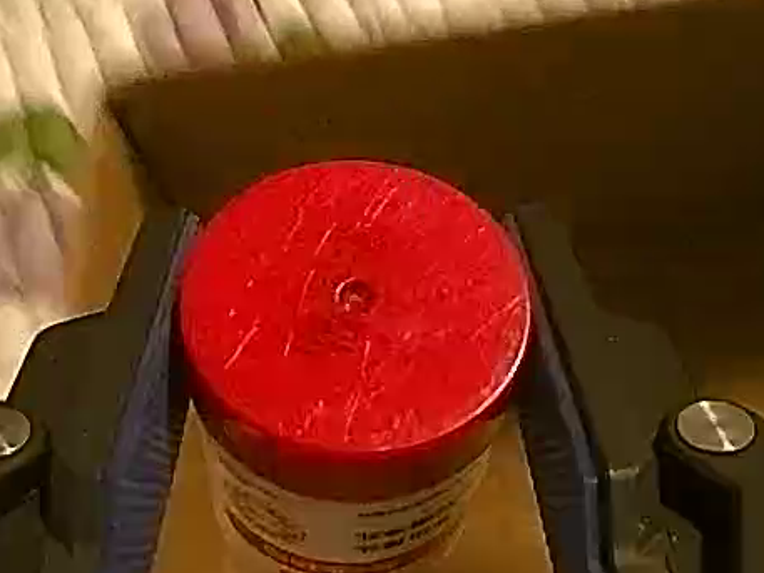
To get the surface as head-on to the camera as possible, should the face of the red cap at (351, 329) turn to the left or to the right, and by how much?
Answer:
Turn it 2° to the left.
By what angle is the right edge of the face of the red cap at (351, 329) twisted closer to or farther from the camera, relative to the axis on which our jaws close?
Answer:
1° farther from the camera.
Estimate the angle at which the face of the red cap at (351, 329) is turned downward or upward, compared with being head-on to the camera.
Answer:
32° upward.
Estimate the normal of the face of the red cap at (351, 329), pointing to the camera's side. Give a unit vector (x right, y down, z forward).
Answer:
[0.05, -0.56, -0.83]
